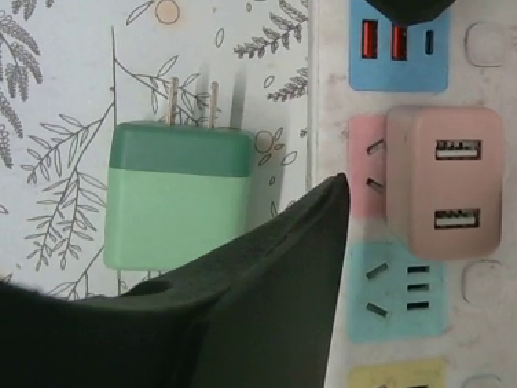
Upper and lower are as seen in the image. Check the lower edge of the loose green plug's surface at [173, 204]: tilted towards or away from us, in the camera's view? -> away
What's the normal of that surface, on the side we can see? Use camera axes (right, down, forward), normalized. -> (-0.05, 0.20, -0.98)
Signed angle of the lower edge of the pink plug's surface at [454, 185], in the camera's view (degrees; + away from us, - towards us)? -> 8
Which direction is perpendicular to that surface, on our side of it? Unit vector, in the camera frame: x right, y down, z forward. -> (-0.05, 0.14, -0.99)
